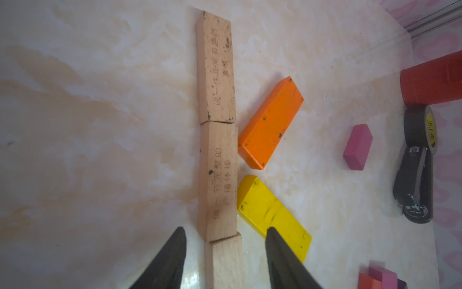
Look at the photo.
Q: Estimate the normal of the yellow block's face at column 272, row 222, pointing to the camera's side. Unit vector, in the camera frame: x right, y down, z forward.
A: [0.50, -0.05, -0.87]
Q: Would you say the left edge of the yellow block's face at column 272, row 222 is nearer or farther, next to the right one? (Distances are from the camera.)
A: nearer
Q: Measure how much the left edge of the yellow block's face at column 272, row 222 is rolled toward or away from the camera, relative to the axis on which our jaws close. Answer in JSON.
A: {"direction": "toward", "degrees": 28}
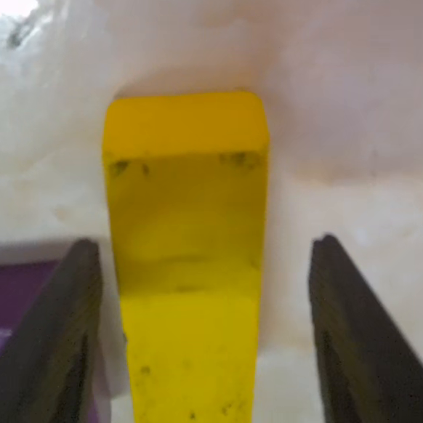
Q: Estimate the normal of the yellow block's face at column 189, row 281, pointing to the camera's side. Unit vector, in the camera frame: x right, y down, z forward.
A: [0.10, 0.76, -0.65]
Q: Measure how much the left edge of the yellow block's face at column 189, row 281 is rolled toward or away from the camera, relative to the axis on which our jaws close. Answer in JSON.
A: {"direction": "toward", "degrees": 5}
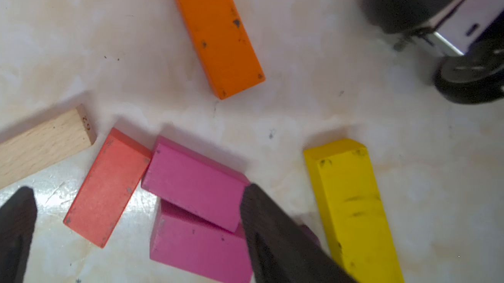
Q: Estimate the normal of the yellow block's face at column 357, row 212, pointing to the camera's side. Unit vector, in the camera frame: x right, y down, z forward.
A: [0.34, 0.28, -0.90]
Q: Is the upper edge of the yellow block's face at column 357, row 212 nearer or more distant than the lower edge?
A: nearer
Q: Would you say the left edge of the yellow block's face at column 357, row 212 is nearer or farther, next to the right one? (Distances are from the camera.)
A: nearer
